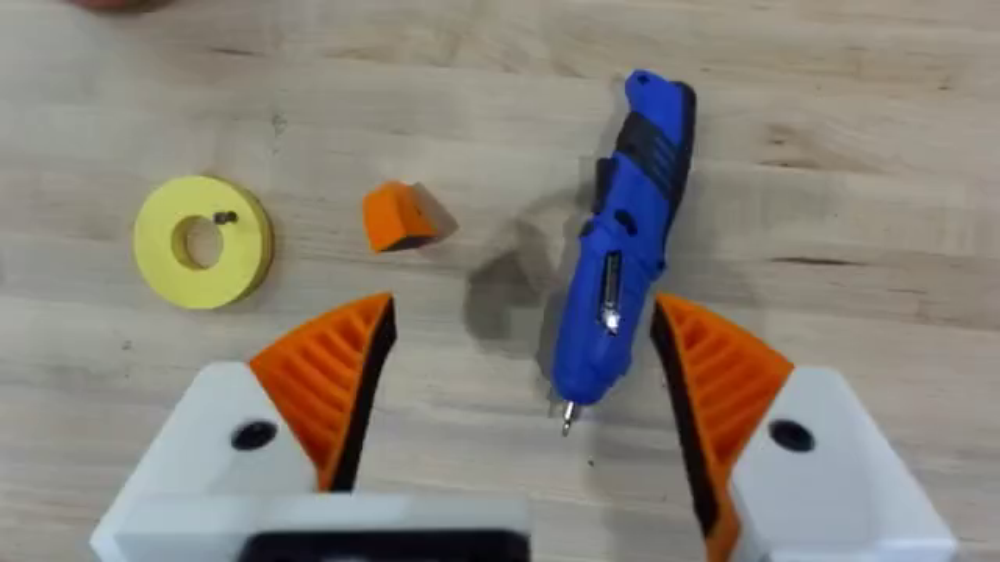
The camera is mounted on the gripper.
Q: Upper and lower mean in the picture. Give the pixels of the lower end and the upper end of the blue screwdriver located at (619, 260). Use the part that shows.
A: (565, 435) and (675, 77)
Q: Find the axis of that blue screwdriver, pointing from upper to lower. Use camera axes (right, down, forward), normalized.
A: (-0.28, 0.96, 0.07)
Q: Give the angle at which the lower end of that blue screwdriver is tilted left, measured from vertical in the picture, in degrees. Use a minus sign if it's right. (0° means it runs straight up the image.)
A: 17
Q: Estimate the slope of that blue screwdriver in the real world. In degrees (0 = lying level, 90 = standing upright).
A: 2 deg
